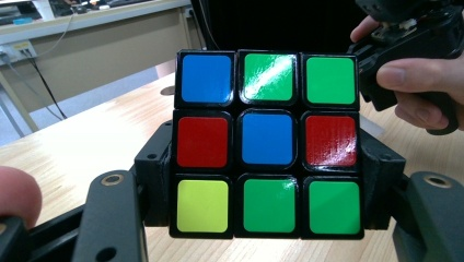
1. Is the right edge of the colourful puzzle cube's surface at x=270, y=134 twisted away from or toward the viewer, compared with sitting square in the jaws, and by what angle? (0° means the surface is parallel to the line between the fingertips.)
0 deg
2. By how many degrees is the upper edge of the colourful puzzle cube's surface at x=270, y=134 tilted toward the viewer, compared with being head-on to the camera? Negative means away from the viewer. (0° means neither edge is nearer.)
-6
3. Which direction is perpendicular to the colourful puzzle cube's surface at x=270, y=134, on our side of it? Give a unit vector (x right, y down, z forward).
(0.00, -0.12, -0.99)
